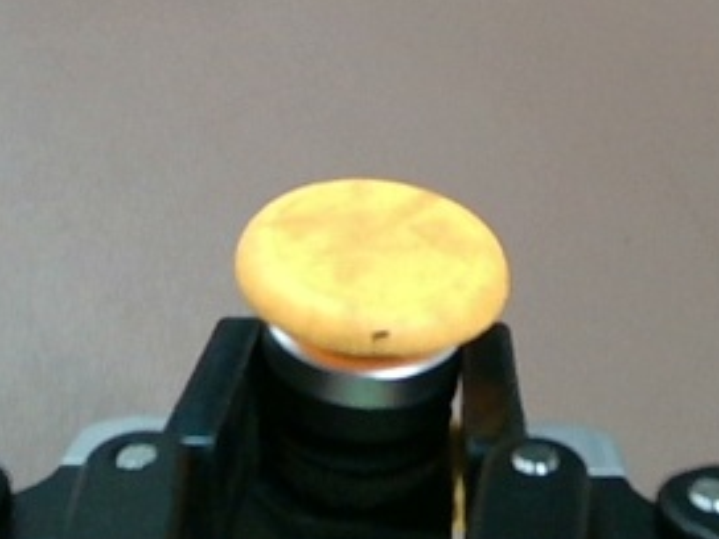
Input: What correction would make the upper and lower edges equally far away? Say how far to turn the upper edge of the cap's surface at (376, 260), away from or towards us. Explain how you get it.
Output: Normal (right, down, forward): [0.03, -0.77, -0.63]
Result: Turn it towards us by 51°
